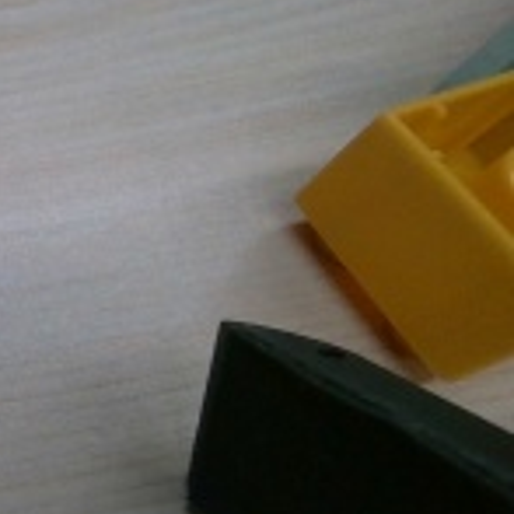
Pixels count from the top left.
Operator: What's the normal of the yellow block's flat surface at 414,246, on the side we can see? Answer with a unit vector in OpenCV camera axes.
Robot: (-0.67, 0.22, -0.71)
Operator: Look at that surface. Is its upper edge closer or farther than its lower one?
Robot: Closer.
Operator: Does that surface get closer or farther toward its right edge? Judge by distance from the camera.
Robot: Closer.
